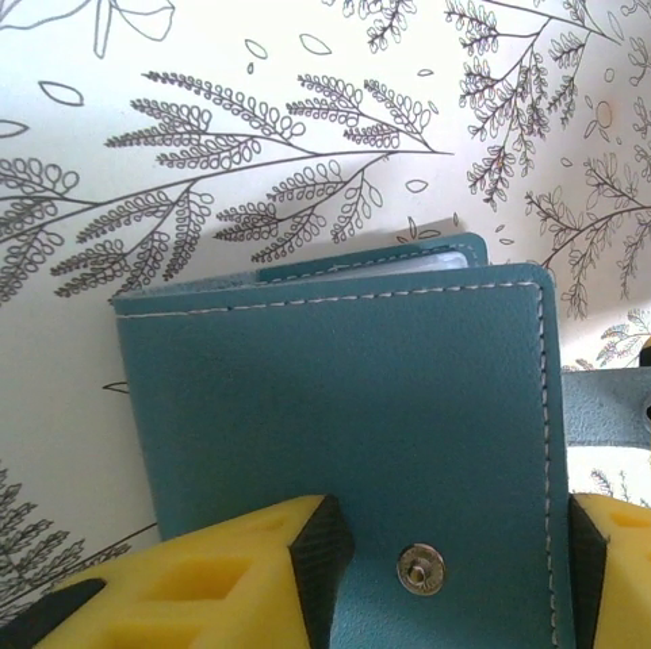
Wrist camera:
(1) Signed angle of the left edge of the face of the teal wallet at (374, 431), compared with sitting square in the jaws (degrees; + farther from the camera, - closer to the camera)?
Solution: 6
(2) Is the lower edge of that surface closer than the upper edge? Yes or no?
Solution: No.
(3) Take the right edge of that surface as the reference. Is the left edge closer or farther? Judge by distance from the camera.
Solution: Farther.
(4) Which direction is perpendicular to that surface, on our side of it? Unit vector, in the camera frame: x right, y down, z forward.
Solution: (-0.32, 0.17, -0.93)
